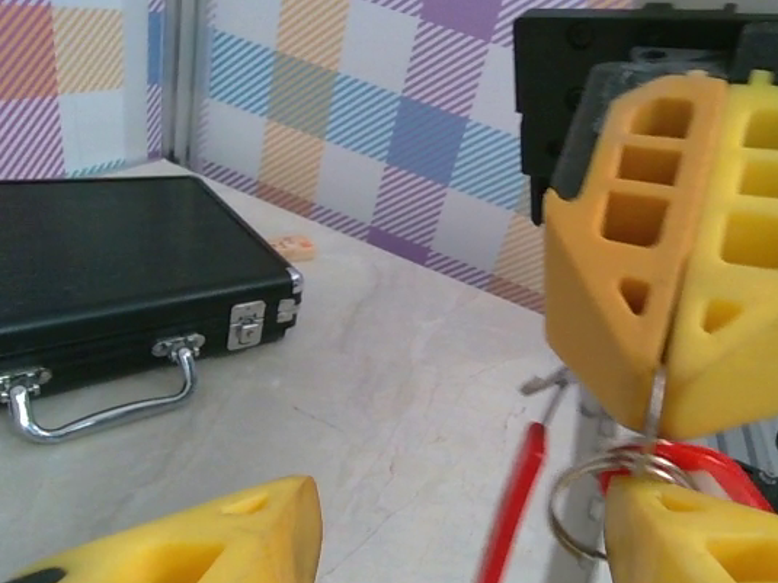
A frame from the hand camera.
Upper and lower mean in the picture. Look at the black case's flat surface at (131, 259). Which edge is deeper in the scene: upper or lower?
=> the upper edge
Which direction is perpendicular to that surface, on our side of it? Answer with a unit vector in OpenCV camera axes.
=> [0.23, -0.83, -0.50]
